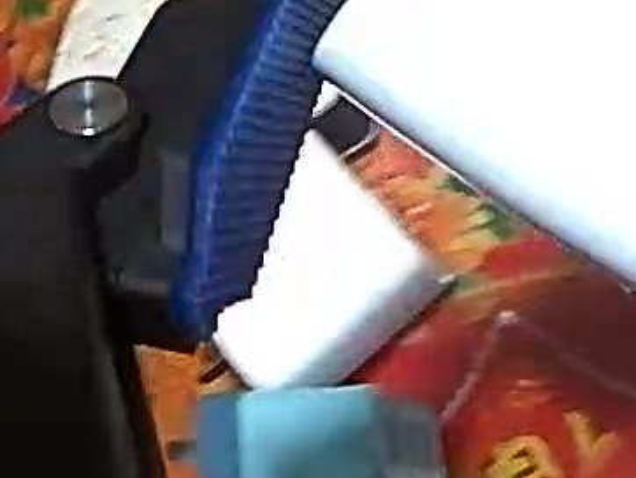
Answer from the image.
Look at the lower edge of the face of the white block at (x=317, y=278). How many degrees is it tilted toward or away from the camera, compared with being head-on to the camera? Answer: 14° toward the camera.
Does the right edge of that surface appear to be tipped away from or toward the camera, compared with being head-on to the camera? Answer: Toward the camera.
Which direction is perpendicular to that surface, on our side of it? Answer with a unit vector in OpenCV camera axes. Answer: [-0.42, -0.26, -0.87]
